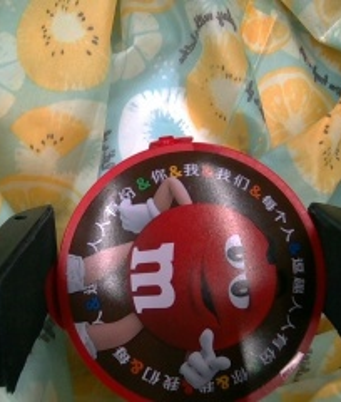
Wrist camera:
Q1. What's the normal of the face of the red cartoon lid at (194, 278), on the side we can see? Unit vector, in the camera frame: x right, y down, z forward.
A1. x=0.08, y=-0.03, z=-1.00

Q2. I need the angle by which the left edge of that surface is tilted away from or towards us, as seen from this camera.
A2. towards by 8°

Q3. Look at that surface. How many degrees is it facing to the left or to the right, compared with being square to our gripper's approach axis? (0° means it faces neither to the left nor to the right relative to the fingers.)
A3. right by 1°

